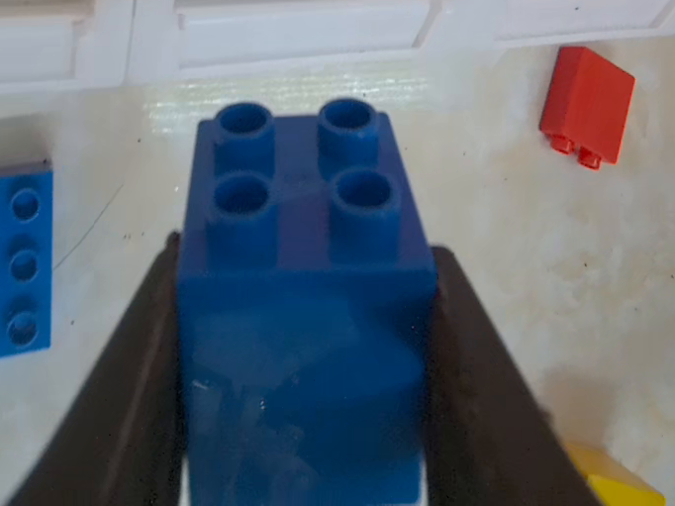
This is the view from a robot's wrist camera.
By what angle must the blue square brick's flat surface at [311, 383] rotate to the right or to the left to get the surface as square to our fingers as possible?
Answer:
Turn it left by 4 degrees
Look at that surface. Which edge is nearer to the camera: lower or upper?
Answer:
Upper
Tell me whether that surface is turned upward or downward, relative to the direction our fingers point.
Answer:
Up
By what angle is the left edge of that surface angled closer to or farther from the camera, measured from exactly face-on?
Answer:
Closer by 6 degrees
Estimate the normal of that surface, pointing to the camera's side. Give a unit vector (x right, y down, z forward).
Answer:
[0.11, 0.59, -0.80]
